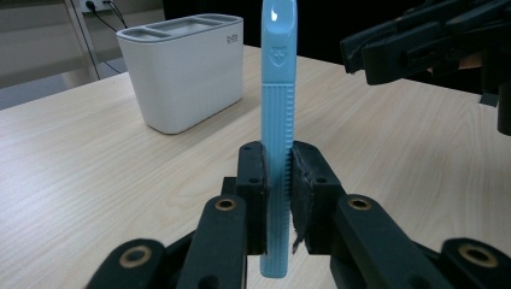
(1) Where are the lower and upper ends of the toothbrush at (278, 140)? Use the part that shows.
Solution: (279, 278) and (277, 0)
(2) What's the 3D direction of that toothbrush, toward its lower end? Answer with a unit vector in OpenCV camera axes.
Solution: (0.03, 0.95, 0.32)
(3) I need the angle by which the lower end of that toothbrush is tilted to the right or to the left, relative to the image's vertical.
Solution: 0 degrees
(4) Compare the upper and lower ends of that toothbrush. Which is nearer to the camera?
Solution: upper
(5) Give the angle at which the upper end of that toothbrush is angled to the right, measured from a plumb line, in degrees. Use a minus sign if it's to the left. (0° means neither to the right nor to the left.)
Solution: -4
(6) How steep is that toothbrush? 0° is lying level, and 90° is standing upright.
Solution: 73 degrees
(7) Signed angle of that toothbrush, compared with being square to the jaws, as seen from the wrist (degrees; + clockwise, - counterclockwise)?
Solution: -2
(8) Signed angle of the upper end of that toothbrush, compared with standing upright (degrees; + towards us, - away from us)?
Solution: -16
